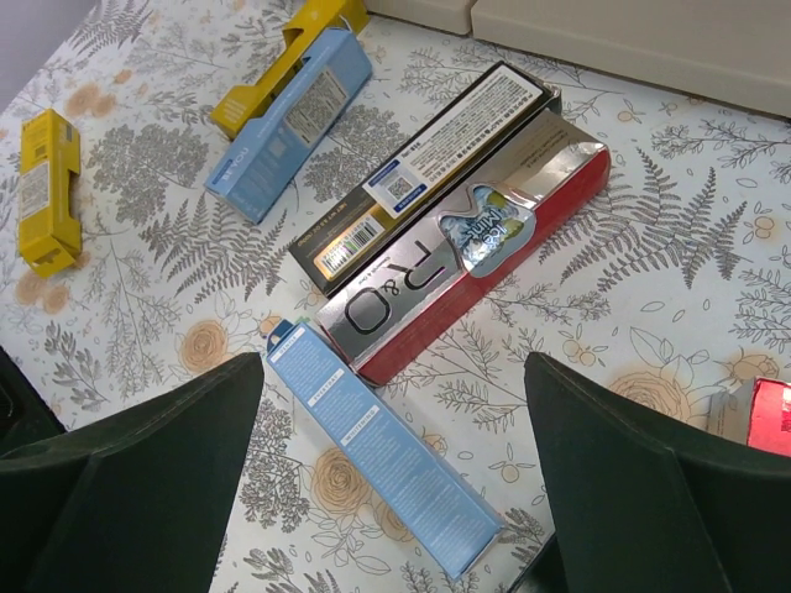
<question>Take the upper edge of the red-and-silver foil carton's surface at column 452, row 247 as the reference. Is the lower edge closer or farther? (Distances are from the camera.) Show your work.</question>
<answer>Normal (right, down, forward): x=-0.30, y=-0.34, z=-0.89
Result: Closer</answer>
